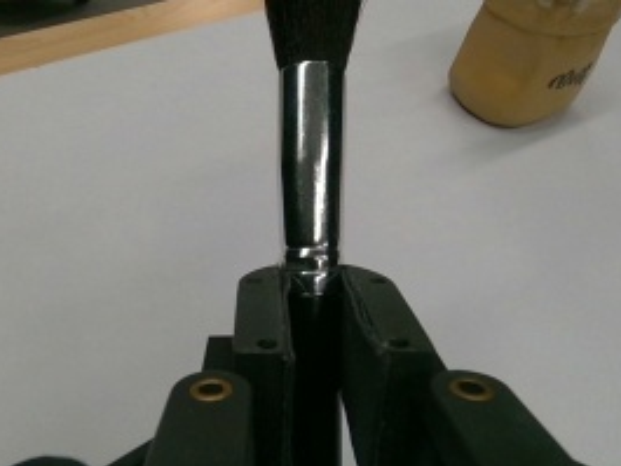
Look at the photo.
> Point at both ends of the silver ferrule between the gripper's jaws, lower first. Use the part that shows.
(x=311, y=293) and (x=314, y=61)
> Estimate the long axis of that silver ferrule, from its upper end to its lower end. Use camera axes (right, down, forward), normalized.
x=-0.01, y=1.00, z=-0.05
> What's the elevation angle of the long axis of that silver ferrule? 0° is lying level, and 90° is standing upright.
40 degrees
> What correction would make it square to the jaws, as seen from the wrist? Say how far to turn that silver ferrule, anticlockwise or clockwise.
0 degrees
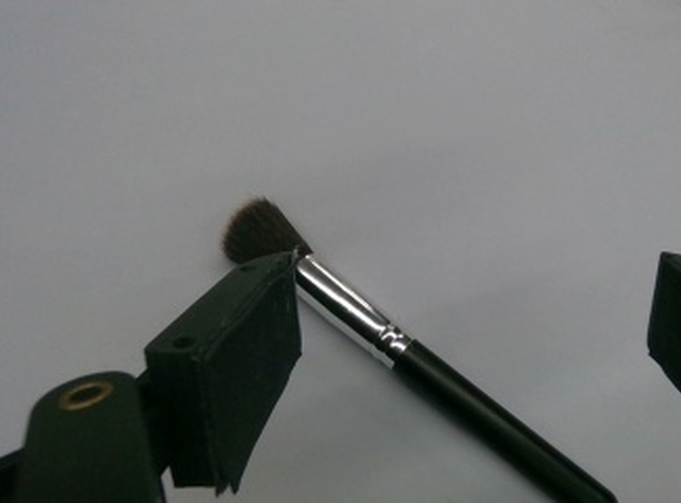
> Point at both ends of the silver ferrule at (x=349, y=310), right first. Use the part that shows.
(x=402, y=354) and (x=295, y=266)
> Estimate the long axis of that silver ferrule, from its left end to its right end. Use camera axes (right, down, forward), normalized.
x=0.72, y=0.58, z=-0.37
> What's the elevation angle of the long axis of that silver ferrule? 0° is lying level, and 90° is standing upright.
4 degrees
